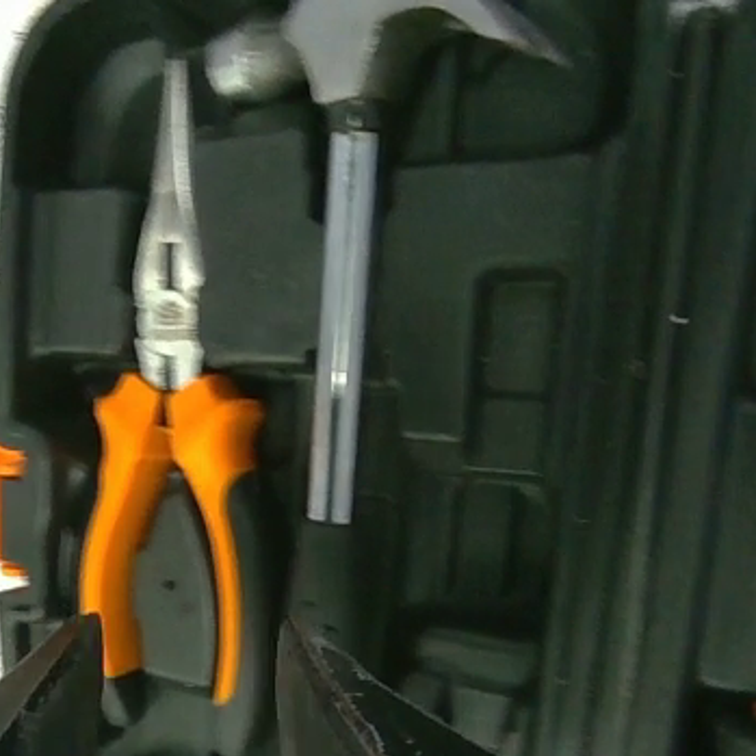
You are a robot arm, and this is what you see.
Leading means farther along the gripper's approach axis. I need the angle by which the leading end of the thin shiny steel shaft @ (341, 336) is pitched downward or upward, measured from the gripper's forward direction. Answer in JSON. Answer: {"direction": "up", "degrees": 51}
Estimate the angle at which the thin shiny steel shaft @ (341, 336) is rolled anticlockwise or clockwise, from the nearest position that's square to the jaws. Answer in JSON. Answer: {"direction": "clockwise", "degrees": 3}
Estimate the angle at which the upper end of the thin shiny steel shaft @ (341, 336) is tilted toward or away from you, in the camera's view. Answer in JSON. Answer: {"direction": "away", "degrees": 3}
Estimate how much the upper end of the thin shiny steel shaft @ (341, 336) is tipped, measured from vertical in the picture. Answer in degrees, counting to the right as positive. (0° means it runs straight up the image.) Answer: 4
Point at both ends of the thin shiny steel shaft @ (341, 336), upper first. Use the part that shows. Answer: (354, 133) and (329, 523)
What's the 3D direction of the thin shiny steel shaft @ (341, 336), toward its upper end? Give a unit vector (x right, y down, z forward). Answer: x=0.06, y=-1.00, z=0.00
